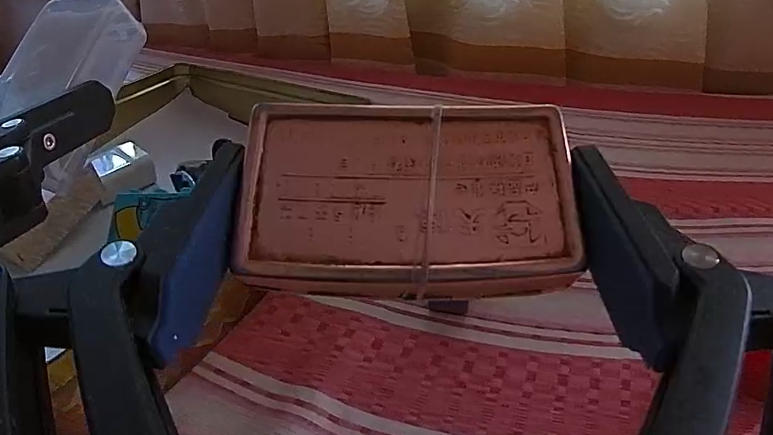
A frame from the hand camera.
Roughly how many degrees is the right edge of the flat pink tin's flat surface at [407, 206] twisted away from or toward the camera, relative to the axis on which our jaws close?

Away by 1 degree.

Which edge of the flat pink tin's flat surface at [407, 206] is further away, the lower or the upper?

Upper.

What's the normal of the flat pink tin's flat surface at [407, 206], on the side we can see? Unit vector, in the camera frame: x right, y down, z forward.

[-0.01, -0.31, -0.95]

